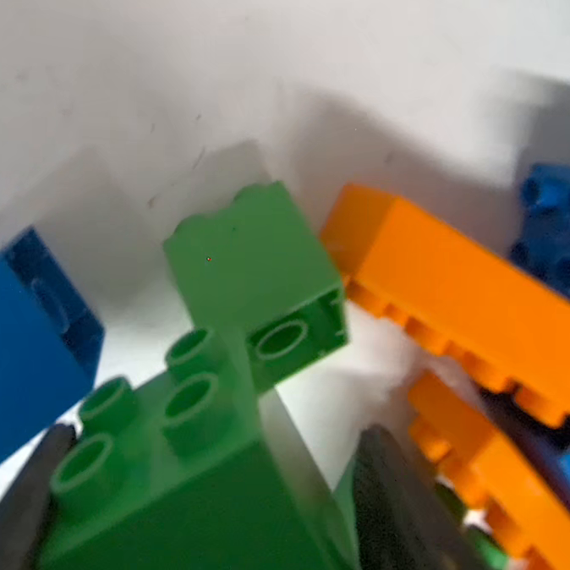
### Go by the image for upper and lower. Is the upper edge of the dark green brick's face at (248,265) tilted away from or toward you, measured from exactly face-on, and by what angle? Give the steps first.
Normal (right, down, forward): (-0.19, -0.50, -0.85)
Result: Away from me by 32°

